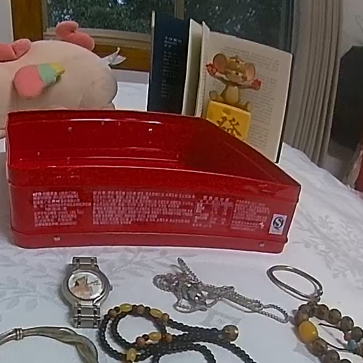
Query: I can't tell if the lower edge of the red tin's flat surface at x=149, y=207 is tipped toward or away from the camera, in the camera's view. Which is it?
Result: away from the camera
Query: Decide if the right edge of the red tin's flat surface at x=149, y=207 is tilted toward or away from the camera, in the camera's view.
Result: away from the camera
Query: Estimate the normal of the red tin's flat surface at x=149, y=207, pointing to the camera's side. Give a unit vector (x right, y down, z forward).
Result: x=0.34, y=0.35, z=-0.87
